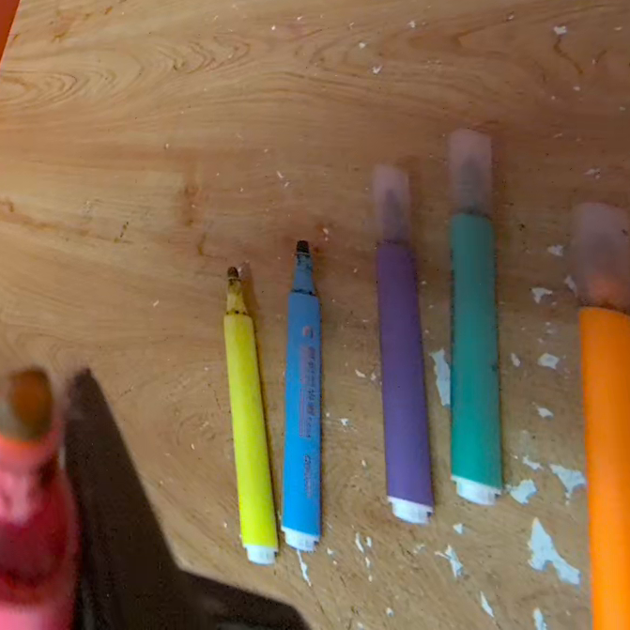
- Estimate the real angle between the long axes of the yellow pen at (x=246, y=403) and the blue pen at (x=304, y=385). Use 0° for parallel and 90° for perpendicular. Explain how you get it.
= Ends: upper (x=232, y=268); lower (x=263, y=564)
Axis, lower to upper (right, down, forward): [-0.10, -0.95, 0.28]
Other ends: upper (x=305, y=241); lower (x=302, y=552)
Other axis, lower to upper: [0.08, -0.98, 0.17]
Result: 12°.
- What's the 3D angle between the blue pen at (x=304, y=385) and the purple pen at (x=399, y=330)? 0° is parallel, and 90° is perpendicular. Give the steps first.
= Ends: lower (x=302, y=552); upper (x=305, y=241)
Axis, upper to lower (right, down, forward): [-0.08, 0.98, -0.17]
Other ends: upper (x=389, y=166); lower (x=411, y=522)
Other axis, lower to upper: [0.07, -0.98, 0.17]
Result: 1°.
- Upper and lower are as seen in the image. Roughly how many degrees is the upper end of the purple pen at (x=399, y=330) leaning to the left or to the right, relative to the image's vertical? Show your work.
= Ends: upper (x=389, y=166); lower (x=411, y=522)
Result: 4° to the left.
